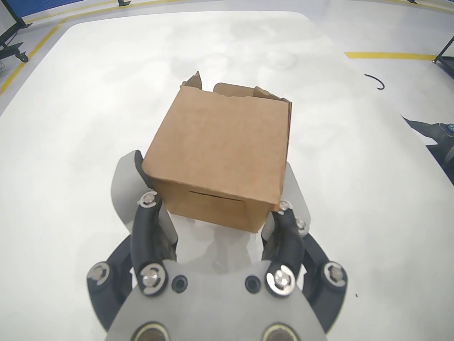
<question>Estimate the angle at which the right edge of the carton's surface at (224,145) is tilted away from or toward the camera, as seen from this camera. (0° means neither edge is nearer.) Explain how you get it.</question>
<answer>Normal (right, down, forward): [0.04, -0.49, -0.87]
Result: 2° away from the camera</answer>
